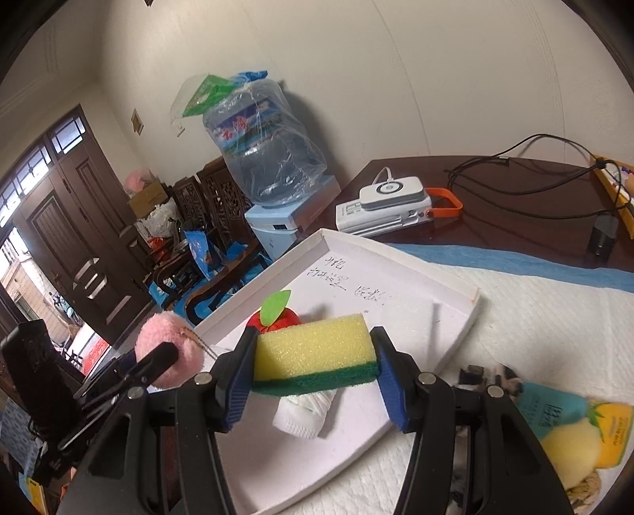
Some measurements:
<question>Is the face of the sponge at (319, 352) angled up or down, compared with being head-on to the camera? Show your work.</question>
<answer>Normal (right, down, forward): [-0.16, -0.82, -0.54]
Result: up</answer>
